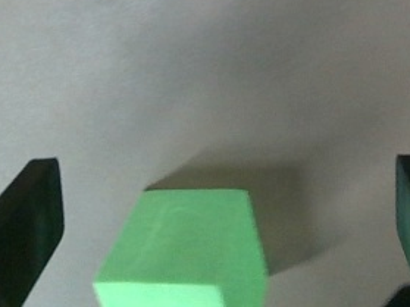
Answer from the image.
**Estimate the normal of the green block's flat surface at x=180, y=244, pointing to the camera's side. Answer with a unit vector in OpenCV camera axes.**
(-0.23, -0.78, -0.57)

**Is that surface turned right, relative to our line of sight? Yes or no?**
no

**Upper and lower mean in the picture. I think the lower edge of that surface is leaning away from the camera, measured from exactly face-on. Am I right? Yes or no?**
no

